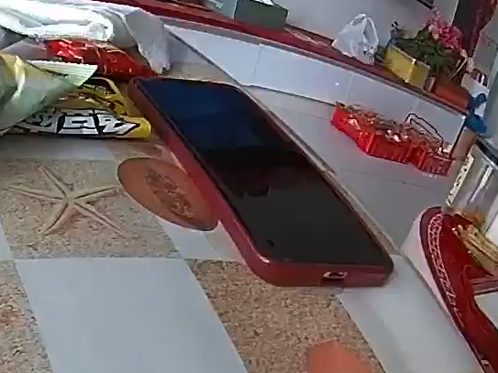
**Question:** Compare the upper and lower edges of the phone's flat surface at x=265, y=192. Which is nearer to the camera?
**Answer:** The lower edge

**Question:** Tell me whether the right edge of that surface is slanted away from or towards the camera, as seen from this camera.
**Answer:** Away from the camera

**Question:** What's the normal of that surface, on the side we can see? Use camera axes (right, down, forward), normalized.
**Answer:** x=0.39, y=-0.80, z=-0.45

